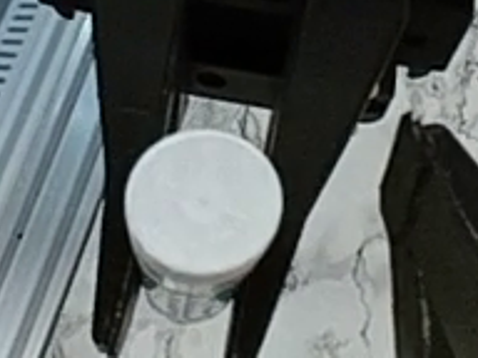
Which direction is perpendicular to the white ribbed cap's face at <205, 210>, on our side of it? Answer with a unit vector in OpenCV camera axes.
(0.09, -0.19, -0.98)
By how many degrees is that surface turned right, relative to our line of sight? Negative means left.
3
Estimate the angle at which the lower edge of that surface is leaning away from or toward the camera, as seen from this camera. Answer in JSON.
{"direction": "toward", "degrees": 9}
